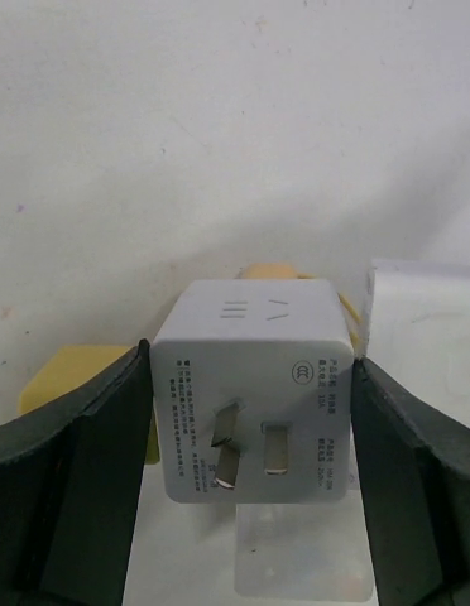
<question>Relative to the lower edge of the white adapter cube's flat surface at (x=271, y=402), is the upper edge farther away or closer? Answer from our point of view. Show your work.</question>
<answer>Normal (right, down, forward): [-0.10, 0.28, -0.96]
Result: Closer.</answer>
